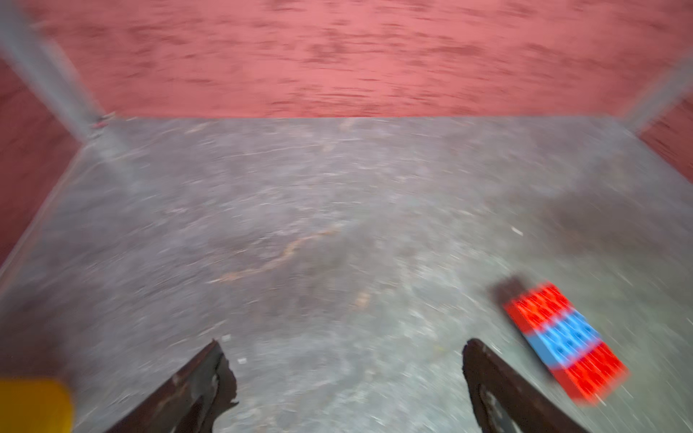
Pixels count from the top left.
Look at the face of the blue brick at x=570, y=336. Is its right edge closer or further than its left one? Further
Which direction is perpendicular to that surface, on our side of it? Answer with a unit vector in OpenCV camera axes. [0.10, -0.57, -0.82]
